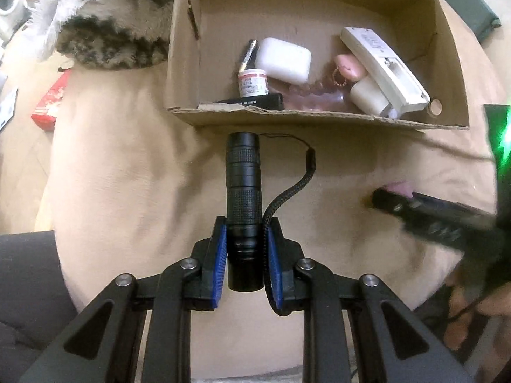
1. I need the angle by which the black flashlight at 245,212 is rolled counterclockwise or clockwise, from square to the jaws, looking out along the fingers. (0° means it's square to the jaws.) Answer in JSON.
{"direction": "CCW", "degrees": 1}
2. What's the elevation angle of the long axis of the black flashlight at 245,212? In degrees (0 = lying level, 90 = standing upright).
0 degrees
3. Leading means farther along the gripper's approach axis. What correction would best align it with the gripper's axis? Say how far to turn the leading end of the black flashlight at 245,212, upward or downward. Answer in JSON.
{"turn": "down", "degrees": 60}
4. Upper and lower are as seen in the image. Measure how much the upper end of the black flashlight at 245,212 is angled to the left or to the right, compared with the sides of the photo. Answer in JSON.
{"direction": "left", "degrees": 1}
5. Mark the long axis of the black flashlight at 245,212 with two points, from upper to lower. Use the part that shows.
244,131 and 246,292
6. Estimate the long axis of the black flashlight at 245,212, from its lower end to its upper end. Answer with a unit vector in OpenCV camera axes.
[-0.02, -0.99, 0.13]
